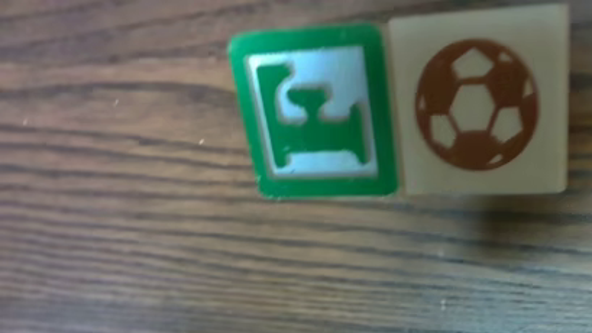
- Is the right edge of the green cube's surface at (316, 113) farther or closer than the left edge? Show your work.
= Normal (right, down, forward): x=-0.49, y=0.19, z=-0.85
Result: Closer.
